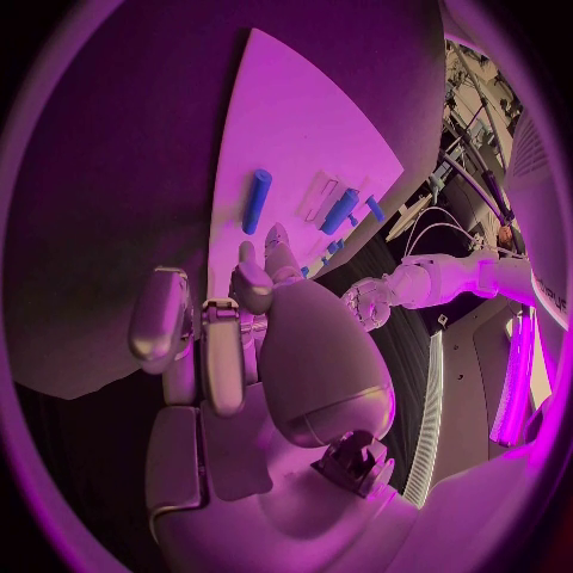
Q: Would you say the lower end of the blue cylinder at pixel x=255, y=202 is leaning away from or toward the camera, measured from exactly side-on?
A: Away from the camera
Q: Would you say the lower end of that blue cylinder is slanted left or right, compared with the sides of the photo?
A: Left
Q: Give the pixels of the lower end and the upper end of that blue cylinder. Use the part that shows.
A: x=246, y=233 and x=265, y=170
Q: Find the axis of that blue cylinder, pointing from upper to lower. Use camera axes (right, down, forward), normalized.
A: [-0.41, 0.46, 0.79]
